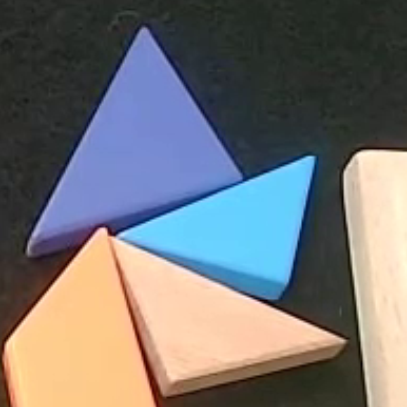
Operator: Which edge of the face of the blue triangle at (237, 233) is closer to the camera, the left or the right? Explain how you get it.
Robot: Normal (right, down, forward): (0.20, -0.57, -0.79)
Result: the left edge
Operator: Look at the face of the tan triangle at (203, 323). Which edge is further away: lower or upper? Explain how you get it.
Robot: Normal (right, down, forward): (0.25, -0.55, -0.80)
Result: the upper edge
